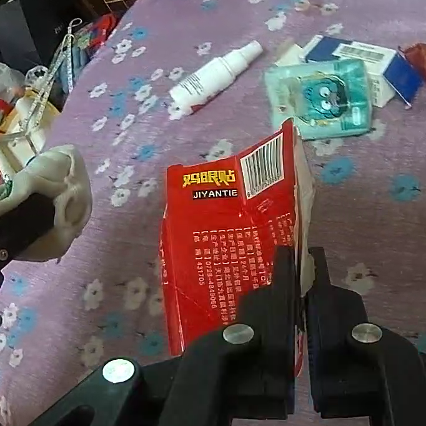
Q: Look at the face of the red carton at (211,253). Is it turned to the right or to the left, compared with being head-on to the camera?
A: left
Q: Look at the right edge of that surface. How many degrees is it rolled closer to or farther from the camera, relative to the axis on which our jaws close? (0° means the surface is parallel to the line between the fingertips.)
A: 2 degrees farther
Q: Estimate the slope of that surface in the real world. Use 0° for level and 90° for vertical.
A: 20 degrees
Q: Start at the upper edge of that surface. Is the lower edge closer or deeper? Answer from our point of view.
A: closer
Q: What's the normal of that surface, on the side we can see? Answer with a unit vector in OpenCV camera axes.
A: [-0.16, -0.29, -0.94]
